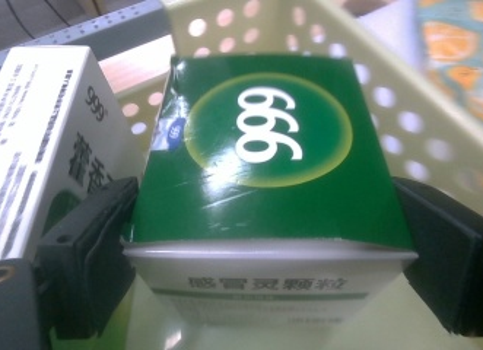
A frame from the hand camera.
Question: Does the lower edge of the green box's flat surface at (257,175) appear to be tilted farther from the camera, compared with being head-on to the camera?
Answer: nope

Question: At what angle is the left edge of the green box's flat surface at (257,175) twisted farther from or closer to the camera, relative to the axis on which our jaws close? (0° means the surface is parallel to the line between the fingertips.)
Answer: farther by 1 degree

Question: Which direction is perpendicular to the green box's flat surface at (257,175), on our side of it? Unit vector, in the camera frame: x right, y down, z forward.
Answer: [0.01, -0.53, -0.85]

